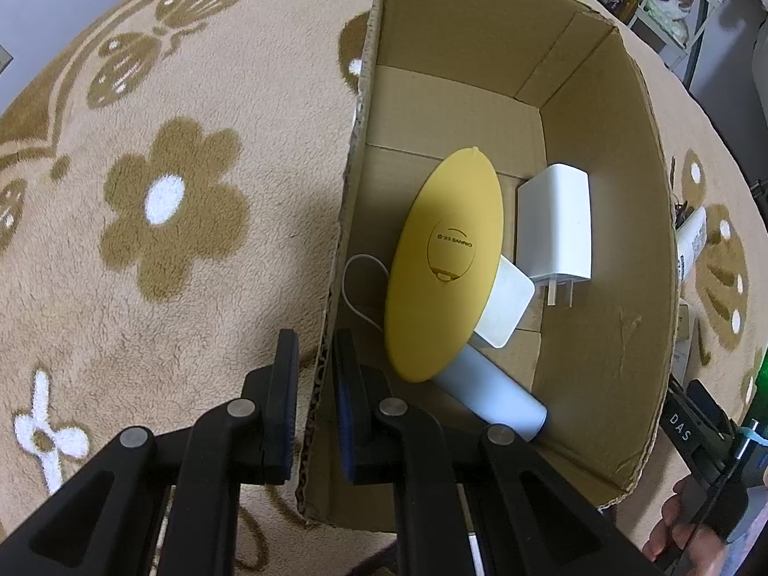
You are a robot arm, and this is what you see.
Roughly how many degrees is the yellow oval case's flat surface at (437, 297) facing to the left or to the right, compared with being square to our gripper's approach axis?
22 deg left

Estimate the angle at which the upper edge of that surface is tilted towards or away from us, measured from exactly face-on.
12 deg away

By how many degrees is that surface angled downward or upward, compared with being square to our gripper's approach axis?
35 deg up

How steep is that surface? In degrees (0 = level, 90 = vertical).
13 deg

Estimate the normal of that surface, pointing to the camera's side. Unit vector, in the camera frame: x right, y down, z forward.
x=-0.11, y=-0.23, z=-0.97

